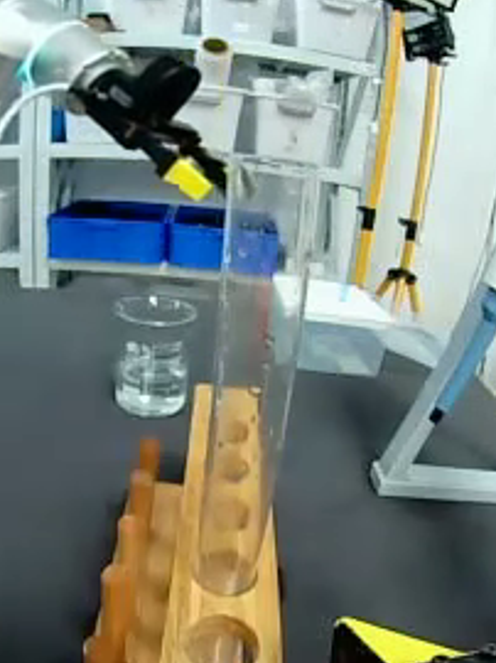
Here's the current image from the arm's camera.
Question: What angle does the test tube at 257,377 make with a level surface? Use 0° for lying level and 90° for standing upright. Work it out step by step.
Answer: Ends: upper 278,160; lower 223,594
Axis, lower to upper (right, down, forward): x=0.11, y=-0.95, z=-0.28
Up: x=0.14, y=-0.93, z=-0.34
Result: 86°.

